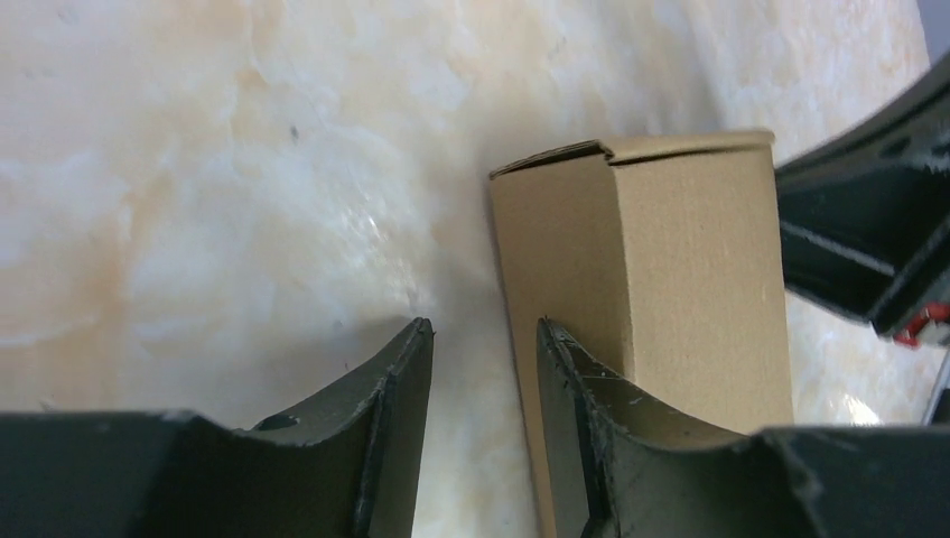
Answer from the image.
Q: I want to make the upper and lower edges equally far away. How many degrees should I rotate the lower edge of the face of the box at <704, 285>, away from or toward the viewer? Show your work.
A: Normal (right, down, forward): x=0.54, y=0.02, z=-0.84
Result: turn it 5 deg toward the viewer
